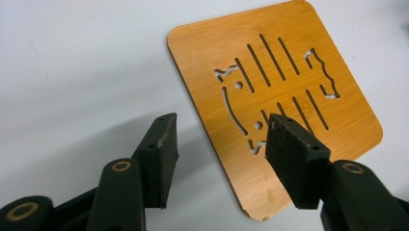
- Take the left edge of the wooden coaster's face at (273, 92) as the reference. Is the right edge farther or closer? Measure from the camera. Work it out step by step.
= Normal (right, down, forward): [0.25, -0.24, -0.94]
Result: Farther
